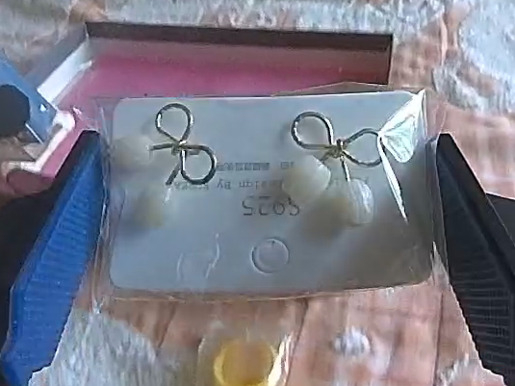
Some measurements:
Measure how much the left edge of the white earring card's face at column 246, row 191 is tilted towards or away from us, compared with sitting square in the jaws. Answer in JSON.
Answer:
{"direction": "away", "degrees": 2}
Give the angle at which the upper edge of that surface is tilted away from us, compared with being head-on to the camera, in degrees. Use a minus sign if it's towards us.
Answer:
9
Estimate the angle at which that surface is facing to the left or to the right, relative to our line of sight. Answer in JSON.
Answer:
{"direction": "left", "degrees": 4}
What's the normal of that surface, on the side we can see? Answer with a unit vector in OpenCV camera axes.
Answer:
x=-0.05, y=-0.15, z=-0.99
